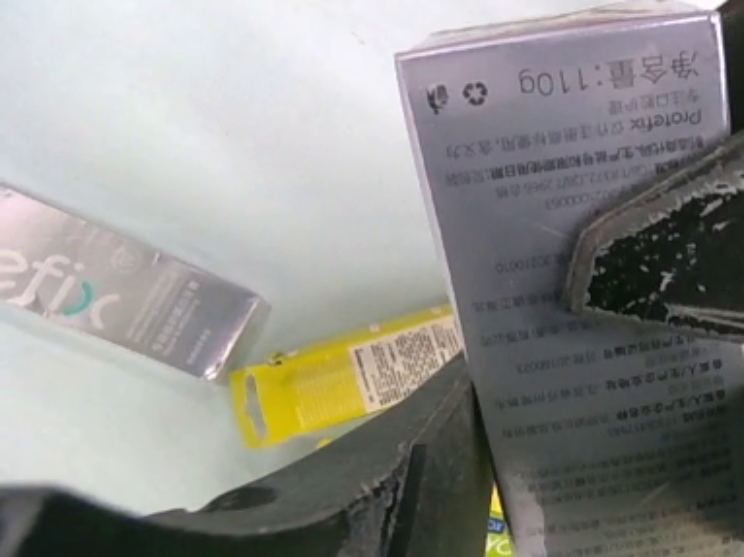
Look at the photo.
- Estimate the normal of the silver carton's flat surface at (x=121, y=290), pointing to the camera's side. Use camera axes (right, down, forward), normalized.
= (-0.03, -0.20, -0.98)
